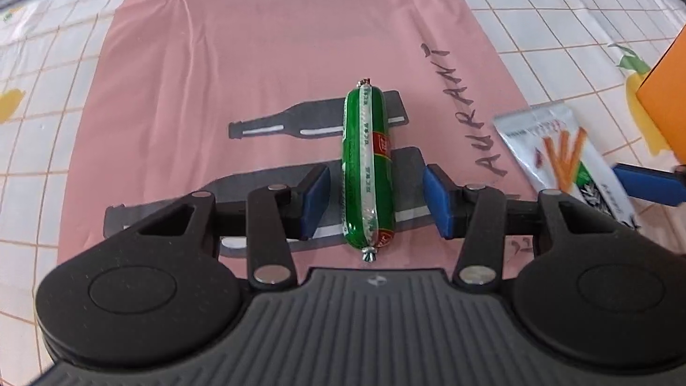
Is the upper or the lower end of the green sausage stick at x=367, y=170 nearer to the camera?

lower

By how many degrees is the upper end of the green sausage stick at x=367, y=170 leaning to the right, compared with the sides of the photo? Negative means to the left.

-2

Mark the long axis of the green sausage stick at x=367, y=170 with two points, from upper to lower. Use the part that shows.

x=364, y=79 and x=370, y=261

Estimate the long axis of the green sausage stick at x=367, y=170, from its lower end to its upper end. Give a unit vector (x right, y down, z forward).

[0.01, -0.93, 0.37]

